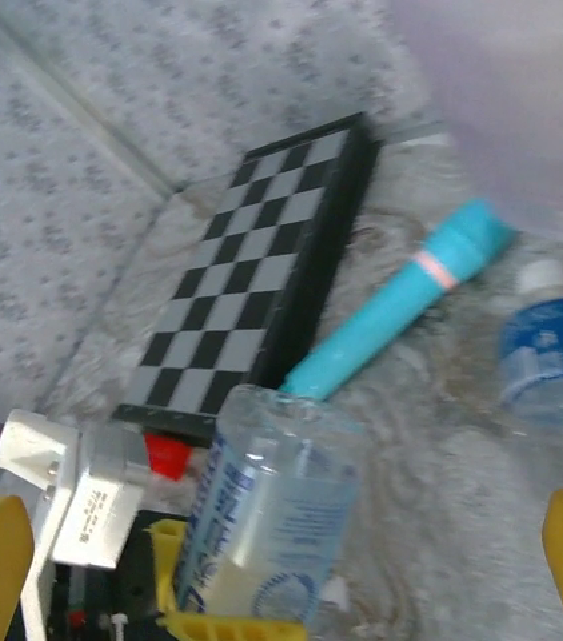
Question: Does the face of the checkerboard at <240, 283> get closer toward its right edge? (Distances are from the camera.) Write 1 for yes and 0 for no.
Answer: 1

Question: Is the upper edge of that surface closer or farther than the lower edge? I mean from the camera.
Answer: Farther

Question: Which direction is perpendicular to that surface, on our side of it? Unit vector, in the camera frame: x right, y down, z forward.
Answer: x=-0.59, y=-0.53, z=-0.62

